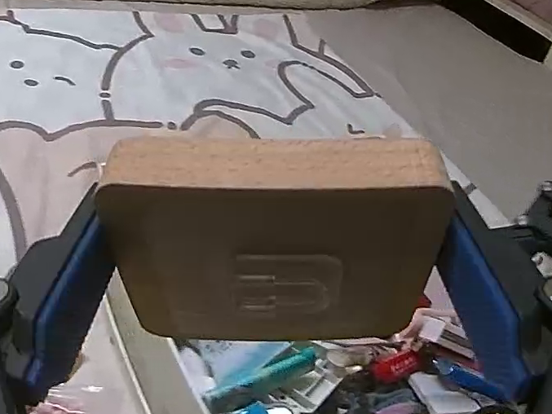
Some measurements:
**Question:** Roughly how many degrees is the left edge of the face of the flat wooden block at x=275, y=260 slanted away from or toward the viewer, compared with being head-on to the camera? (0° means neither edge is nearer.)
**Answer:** toward by 2 degrees

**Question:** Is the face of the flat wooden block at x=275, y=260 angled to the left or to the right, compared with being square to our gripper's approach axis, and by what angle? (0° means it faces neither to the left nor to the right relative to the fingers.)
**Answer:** 0 degrees

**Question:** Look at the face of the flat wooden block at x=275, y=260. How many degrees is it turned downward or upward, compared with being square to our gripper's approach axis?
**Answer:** down by 10 degrees

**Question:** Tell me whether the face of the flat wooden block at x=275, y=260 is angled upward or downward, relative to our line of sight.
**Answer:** down

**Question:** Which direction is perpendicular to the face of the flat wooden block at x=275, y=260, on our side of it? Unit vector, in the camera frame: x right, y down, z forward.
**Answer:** [0.02, 0.68, -0.74]

